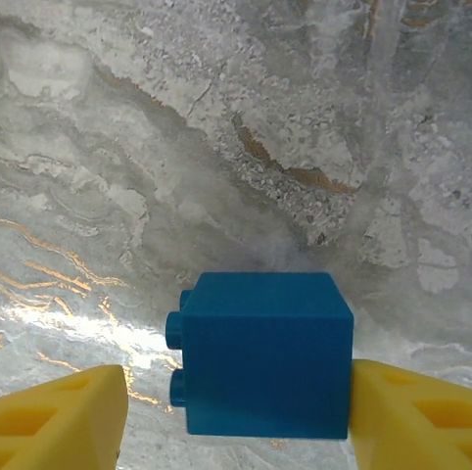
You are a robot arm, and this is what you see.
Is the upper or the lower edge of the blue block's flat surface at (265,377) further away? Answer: Lower.
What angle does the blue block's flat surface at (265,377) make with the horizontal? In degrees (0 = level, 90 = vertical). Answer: 3 degrees.
